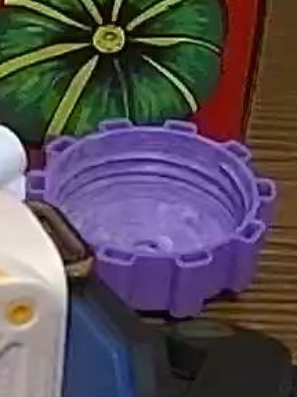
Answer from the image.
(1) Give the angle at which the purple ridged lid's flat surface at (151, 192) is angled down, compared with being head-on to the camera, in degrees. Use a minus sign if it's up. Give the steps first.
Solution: Normal (right, down, forward): [0.12, -0.73, -0.68]
Result: -47
